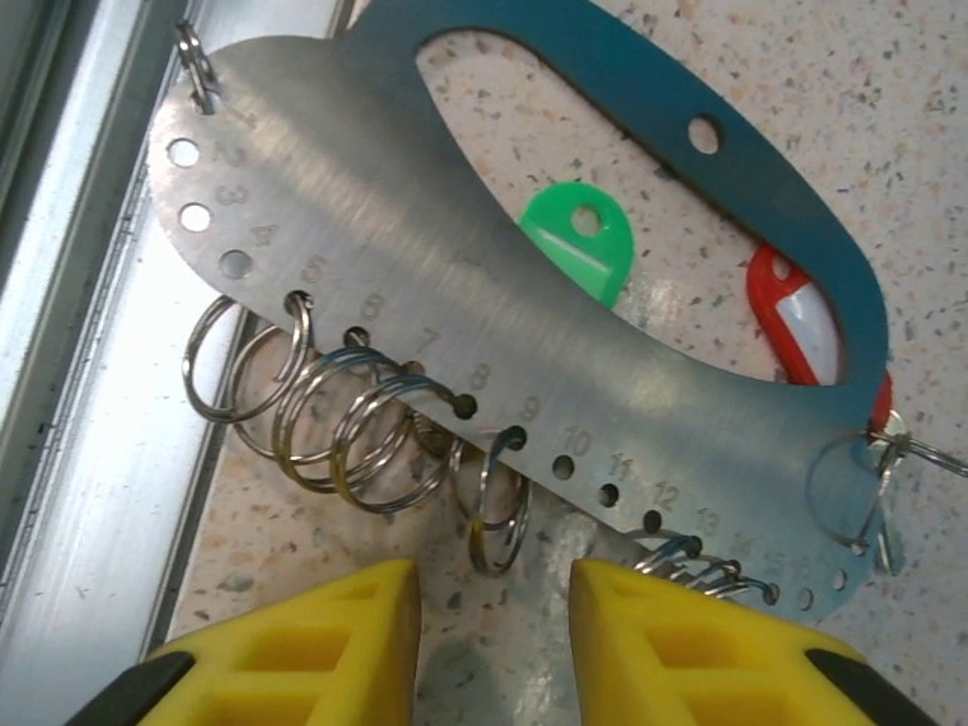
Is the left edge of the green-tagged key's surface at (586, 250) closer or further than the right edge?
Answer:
closer
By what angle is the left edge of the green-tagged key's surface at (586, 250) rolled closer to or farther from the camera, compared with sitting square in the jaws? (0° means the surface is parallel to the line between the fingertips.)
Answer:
closer by 18 deg
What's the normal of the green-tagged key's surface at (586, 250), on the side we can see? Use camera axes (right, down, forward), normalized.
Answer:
x=0.29, y=-0.01, z=-0.96
